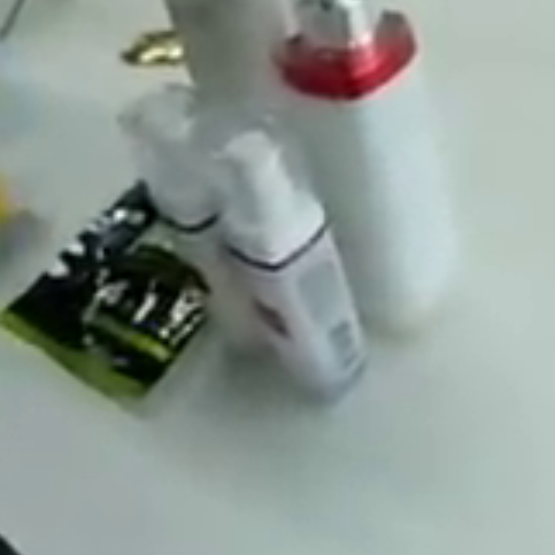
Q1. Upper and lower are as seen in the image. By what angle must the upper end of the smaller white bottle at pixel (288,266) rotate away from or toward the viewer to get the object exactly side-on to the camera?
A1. Turn it 38° away from the viewer

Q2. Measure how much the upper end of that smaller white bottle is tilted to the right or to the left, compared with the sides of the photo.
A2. 20° left

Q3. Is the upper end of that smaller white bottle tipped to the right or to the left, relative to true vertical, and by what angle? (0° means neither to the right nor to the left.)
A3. 1° left

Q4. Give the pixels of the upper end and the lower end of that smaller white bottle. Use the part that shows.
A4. (240,134) and (337,396)

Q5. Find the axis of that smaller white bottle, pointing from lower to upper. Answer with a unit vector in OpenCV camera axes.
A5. [-0.28, -0.75, -0.60]

